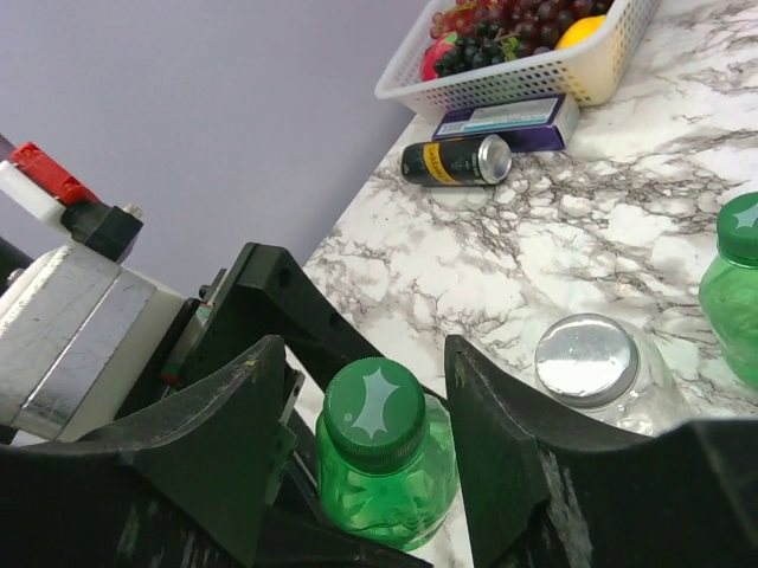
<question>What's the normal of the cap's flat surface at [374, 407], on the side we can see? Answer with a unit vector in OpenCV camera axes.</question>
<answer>x=-0.07, y=-0.55, z=-0.83</answer>
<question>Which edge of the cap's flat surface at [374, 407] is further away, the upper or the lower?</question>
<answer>The upper edge.</answer>
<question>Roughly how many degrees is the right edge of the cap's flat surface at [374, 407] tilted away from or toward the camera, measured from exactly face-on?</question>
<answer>5 deg toward the camera.</answer>
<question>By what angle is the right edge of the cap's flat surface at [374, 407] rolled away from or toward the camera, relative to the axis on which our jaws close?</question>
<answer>3 deg toward the camera.</answer>
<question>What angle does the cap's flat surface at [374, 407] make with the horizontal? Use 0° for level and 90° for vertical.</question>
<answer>35 deg.</answer>
